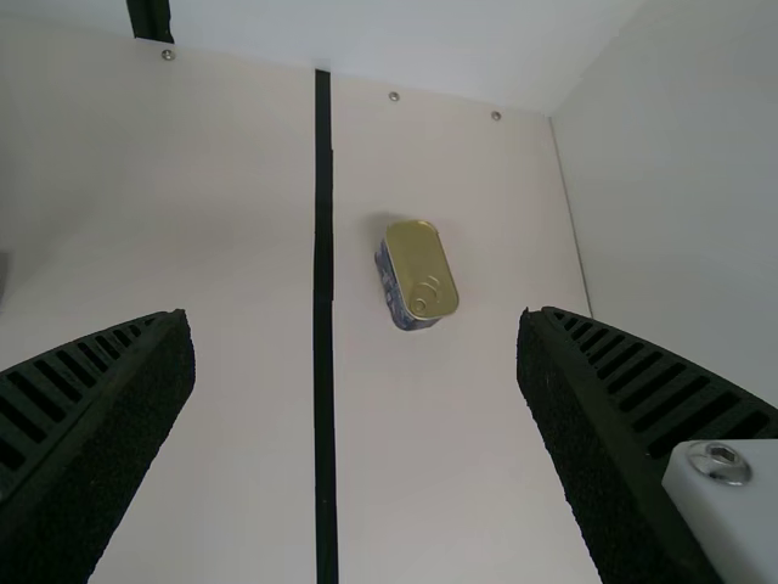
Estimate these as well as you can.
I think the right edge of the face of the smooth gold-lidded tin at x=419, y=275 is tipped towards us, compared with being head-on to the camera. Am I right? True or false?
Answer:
False
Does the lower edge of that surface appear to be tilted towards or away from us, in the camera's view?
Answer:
Towards
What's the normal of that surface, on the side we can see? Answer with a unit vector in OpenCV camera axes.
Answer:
(0.22, -0.34, -0.92)
